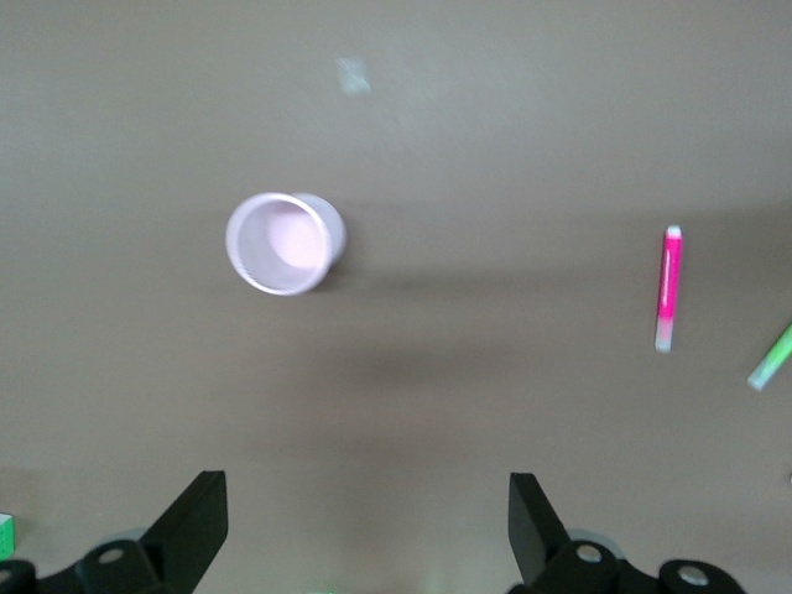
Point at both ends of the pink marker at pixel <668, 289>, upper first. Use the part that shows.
<675, 225> and <662, 352>

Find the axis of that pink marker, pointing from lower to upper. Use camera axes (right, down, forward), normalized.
x=-0.07, y=-0.95, z=-0.29

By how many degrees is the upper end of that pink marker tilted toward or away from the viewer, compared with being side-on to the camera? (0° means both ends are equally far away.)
Toward by 16°.

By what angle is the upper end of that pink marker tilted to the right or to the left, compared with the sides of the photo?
Right by 6°.

